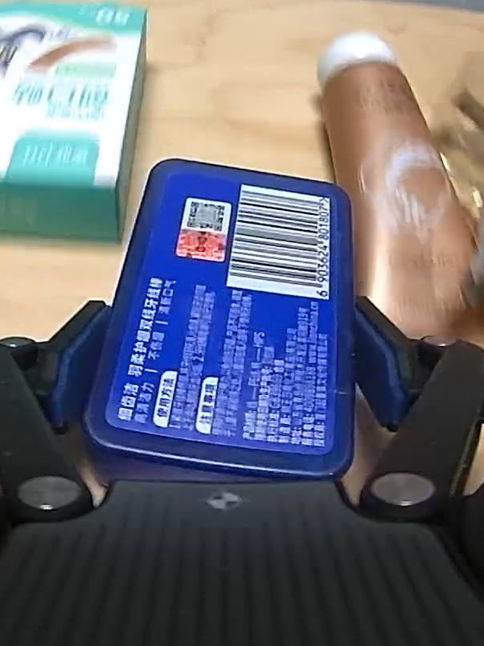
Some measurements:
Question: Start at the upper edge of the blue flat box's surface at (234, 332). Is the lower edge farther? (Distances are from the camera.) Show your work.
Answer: Normal (right, down, forward): (0.10, -0.54, -0.84)
Result: No

